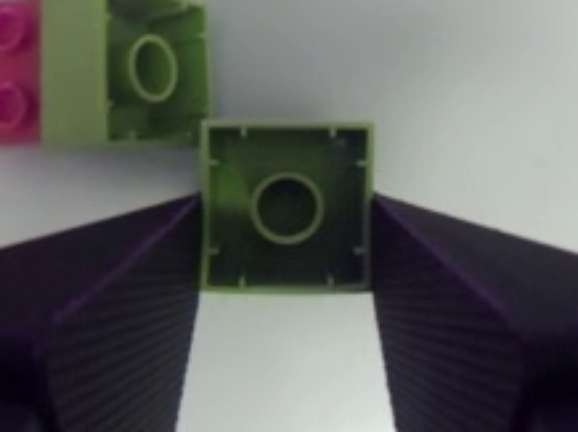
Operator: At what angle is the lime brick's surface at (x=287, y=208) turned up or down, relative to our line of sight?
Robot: 5 deg down
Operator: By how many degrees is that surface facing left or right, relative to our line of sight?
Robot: 1 deg left
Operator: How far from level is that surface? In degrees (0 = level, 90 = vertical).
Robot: 3 deg
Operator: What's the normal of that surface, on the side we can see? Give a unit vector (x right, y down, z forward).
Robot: (-0.02, 0.10, -0.99)
